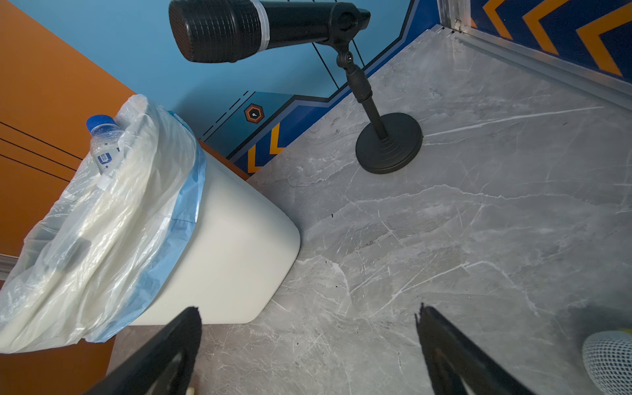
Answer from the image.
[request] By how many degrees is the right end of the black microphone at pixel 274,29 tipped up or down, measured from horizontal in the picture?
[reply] 8 degrees up
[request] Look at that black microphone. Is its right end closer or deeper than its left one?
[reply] Deeper
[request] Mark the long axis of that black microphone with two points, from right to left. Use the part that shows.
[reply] 370,16 and 176,42
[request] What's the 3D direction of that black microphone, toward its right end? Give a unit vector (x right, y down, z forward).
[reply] (0.70, -0.48, 0.54)
